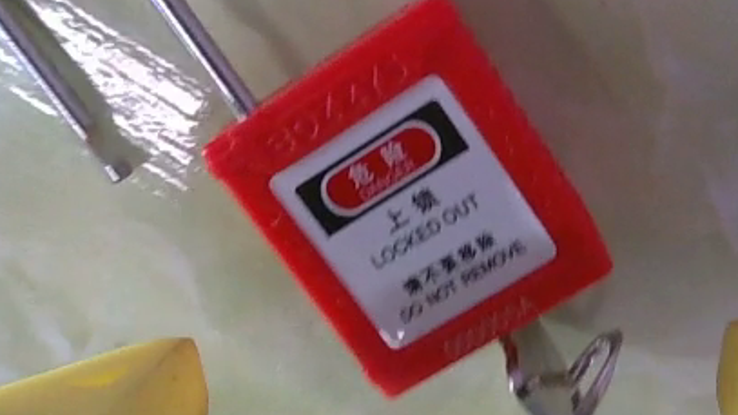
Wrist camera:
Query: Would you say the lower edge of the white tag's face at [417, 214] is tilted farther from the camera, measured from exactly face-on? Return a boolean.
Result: True
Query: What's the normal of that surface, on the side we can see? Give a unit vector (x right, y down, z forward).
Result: (-0.08, 0.38, -0.92)
